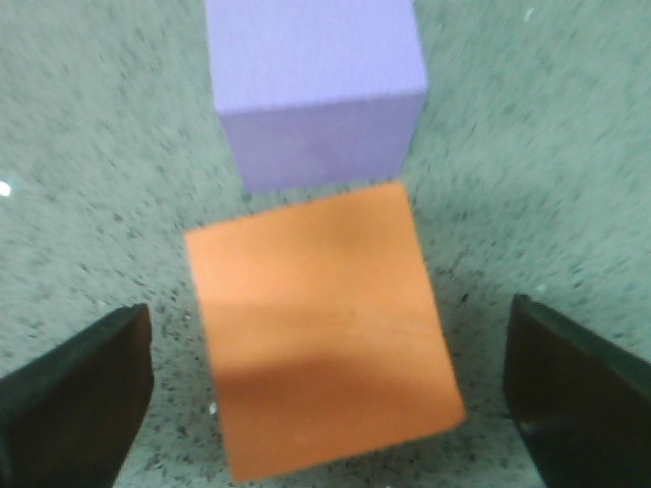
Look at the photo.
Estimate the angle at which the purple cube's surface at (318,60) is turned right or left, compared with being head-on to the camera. left by 2°
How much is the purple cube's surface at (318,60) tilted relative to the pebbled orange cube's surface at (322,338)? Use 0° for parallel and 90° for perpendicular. 4°
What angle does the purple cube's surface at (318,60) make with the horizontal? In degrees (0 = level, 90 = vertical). 2°
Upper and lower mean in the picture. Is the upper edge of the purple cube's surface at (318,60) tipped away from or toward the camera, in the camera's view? away
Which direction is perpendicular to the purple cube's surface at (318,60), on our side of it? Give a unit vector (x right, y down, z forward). [-0.02, -0.23, -0.97]
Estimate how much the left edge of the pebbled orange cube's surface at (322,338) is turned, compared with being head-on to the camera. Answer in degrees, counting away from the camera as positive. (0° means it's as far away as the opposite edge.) 2
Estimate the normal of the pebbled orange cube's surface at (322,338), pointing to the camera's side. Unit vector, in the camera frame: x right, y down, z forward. [-0.03, -0.30, -0.95]
